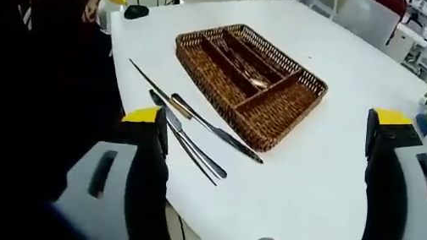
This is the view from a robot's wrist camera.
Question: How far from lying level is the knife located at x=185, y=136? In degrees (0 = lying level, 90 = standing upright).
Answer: 0 degrees

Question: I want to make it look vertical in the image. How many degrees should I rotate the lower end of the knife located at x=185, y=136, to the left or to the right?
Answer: turn it 39 degrees left

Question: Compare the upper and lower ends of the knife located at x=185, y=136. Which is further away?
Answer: upper

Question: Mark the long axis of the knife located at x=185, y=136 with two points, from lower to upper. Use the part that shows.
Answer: x=224, y=178 and x=152, y=88

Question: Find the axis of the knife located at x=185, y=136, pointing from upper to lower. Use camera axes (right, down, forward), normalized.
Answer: x=0.64, y=0.69, z=-0.34

